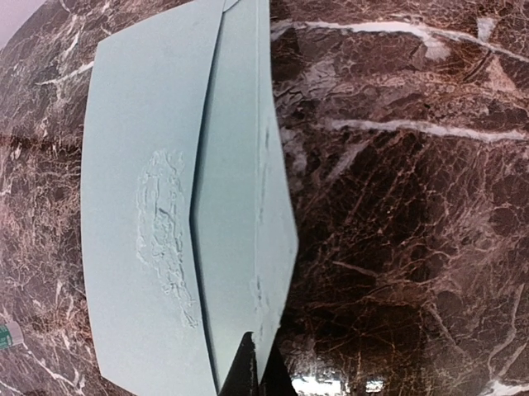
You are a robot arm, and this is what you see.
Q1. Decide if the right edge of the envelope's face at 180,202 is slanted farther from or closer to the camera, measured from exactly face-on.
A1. closer

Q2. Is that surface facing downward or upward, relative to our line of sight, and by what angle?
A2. 1° down

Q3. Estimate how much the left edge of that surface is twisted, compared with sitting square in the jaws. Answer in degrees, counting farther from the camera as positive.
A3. 20

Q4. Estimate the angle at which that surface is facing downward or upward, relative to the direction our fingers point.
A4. 25° up

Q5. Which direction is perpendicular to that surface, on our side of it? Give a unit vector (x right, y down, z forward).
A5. x=-0.32, y=0.00, z=-0.95

